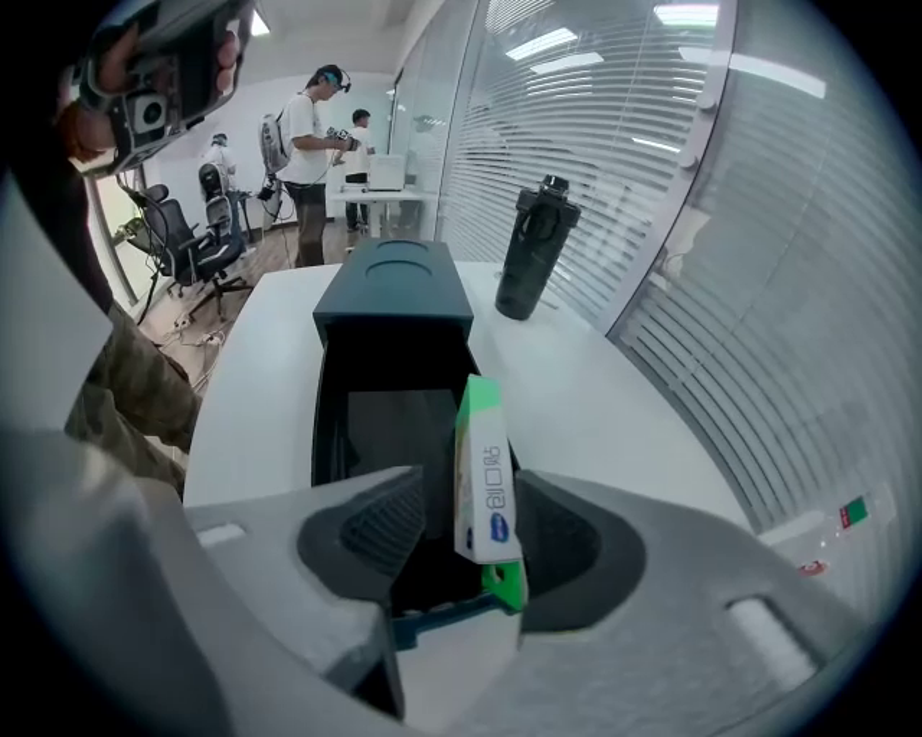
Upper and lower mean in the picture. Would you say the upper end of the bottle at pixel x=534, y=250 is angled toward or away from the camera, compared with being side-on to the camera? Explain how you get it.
Ends: upper x=559, y=176; lower x=509, y=318
Axis, lower to upper (right, down, forward): x=0.12, y=-0.59, z=-0.80
Result: Toward.

